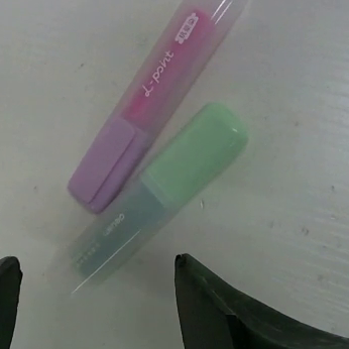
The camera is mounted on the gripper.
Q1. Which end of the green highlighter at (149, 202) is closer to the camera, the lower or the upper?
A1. Upper

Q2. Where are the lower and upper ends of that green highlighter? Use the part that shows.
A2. (67, 284) and (235, 115)

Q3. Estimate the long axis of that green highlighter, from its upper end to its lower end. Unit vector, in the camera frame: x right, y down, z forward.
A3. x=-0.67, y=0.69, z=0.28

